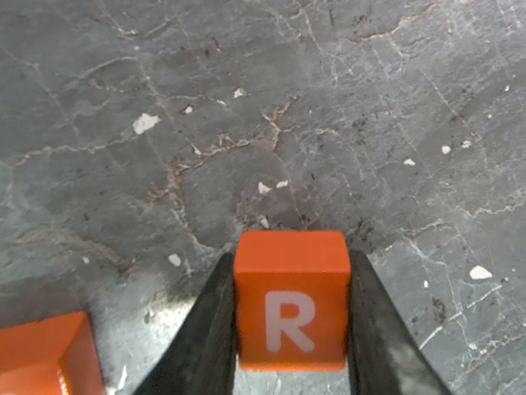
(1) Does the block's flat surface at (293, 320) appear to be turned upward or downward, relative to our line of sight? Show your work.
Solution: Normal (right, down, forward): (-0.09, 0.50, -0.86)
Result: Down
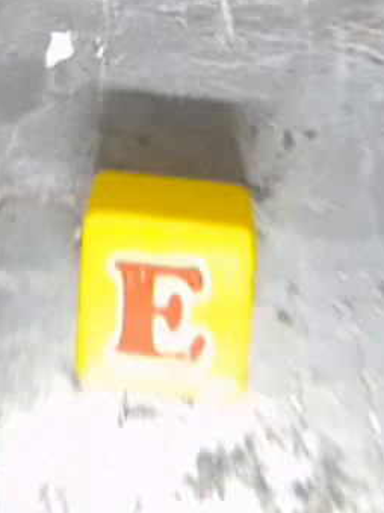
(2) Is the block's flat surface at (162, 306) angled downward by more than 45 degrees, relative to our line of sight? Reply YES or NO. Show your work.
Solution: Normal (right, down, forward): (-0.02, 0.40, -0.91)
Result: NO
